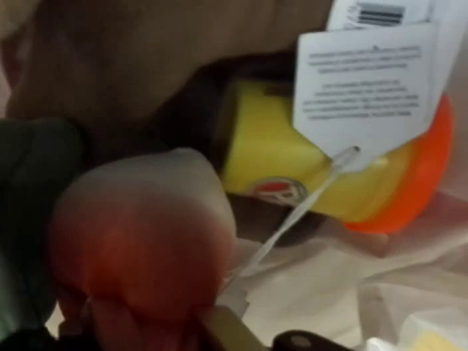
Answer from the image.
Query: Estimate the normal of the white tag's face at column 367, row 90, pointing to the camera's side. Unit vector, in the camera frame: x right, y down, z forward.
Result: [0.18, 0.19, -0.96]
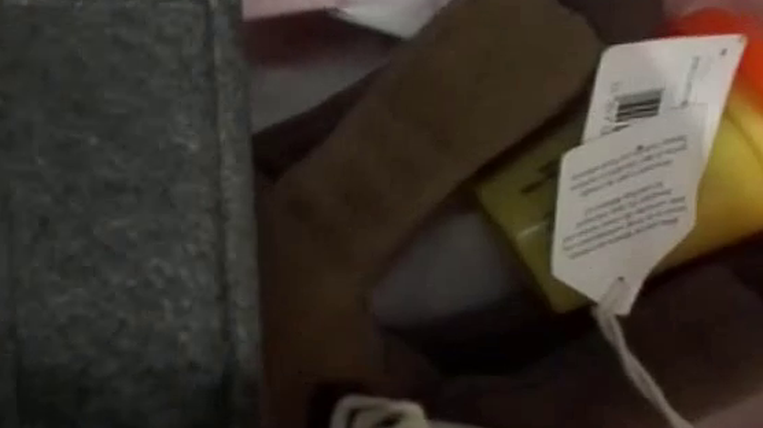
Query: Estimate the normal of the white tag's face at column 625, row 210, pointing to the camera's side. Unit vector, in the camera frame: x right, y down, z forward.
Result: [0.49, 0.19, -0.85]
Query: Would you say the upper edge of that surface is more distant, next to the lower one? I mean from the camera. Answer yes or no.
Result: No.
